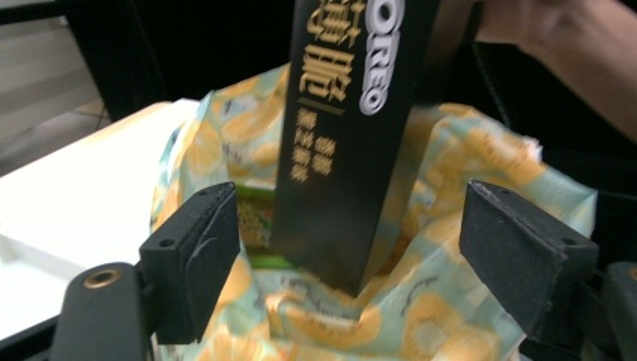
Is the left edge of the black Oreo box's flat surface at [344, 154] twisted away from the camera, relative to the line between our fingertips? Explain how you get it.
Normal (right, down, forward): (-0.47, 0.24, -0.85)
Line between the fingertips: (1.00, 0.01, 0.00)
Result: yes
